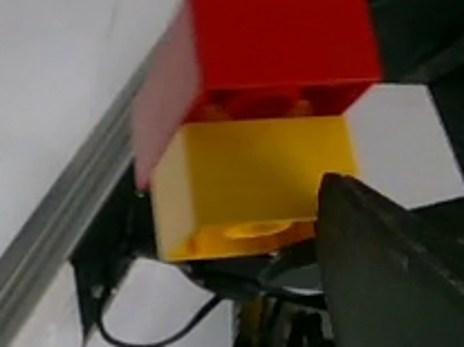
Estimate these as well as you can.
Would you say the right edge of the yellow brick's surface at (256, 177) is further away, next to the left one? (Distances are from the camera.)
yes

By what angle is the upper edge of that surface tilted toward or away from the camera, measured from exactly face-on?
away from the camera by 11 deg

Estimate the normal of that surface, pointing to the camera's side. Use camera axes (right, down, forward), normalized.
(0.26, -0.19, -0.95)

